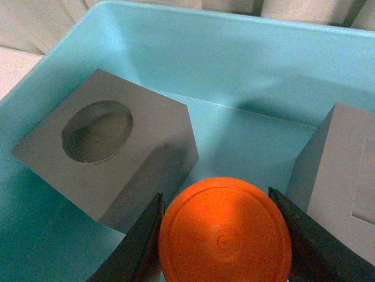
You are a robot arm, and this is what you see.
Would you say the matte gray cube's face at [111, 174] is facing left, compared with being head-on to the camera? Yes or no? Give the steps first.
Normal (right, down, forward): (-0.12, -0.50, -0.86)
Result: Yes
